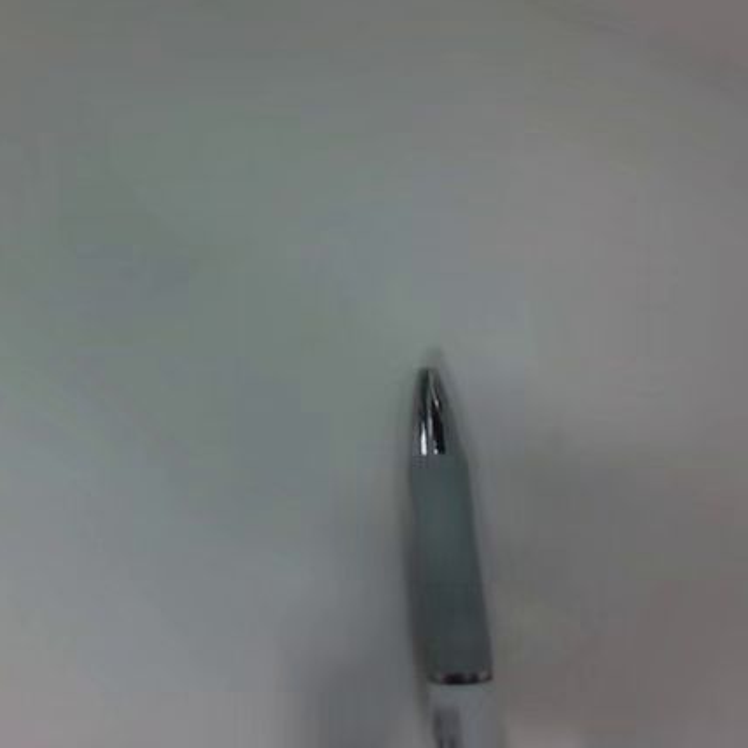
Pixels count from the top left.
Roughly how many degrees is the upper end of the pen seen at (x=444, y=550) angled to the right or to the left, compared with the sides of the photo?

5 deg to the left

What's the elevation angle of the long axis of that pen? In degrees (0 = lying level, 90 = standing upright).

2 deg

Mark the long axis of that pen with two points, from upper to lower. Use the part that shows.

(x=427, y=369) and (x=462, y=747)

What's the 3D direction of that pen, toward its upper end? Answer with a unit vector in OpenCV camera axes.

x=-0.07, y=-0.99, z=0.13

